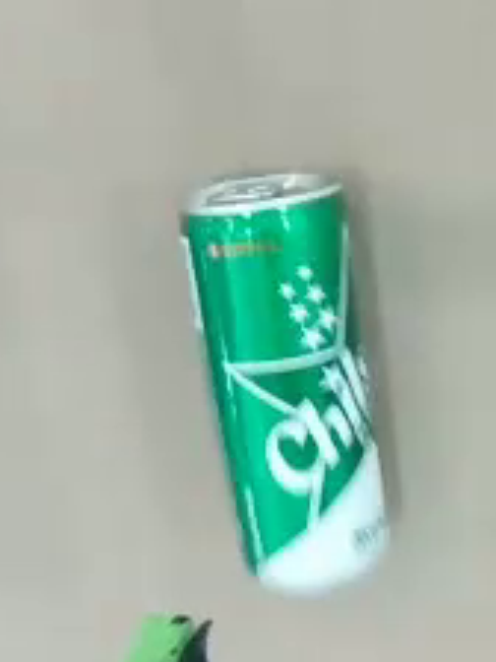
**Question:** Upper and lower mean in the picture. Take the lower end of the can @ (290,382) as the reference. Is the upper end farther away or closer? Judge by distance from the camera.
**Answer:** Closer.

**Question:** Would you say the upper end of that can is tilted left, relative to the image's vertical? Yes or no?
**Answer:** Yes.

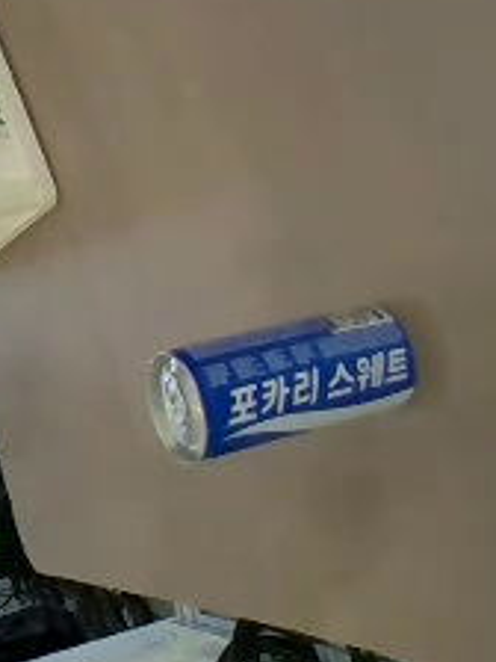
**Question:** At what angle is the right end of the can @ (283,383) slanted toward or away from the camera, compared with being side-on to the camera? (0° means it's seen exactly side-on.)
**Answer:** Away from the camera by 32°.

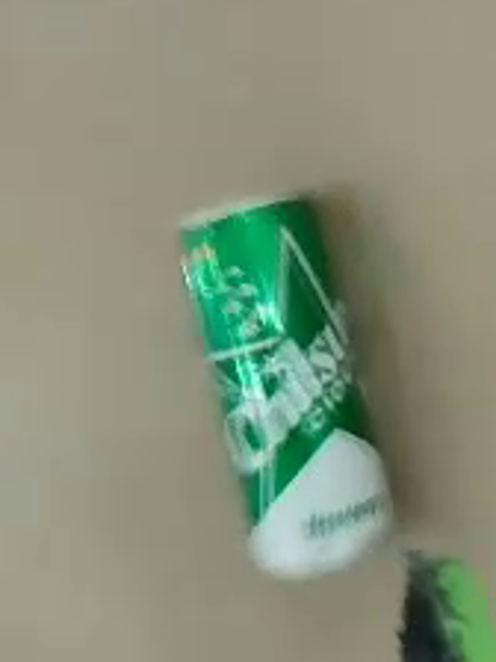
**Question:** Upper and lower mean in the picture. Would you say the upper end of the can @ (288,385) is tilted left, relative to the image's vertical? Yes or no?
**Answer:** Yes.

